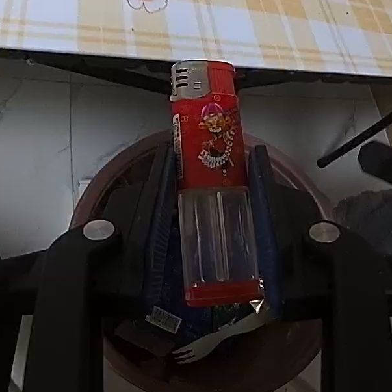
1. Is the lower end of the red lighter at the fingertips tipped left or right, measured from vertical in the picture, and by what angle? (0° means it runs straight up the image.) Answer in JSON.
{"direction": "right", "degrees": 6}
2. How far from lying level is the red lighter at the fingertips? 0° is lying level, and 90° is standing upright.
0°
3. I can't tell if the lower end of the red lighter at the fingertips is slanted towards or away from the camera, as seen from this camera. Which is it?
towards
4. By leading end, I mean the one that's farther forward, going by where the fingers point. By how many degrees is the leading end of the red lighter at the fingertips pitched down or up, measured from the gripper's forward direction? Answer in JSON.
{"direction": "up", "degrees": 41}
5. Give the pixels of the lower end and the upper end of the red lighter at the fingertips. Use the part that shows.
(224,304) and (198,59)
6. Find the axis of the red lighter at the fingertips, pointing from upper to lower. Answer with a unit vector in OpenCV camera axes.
(0.08, 0.97, -0.23)
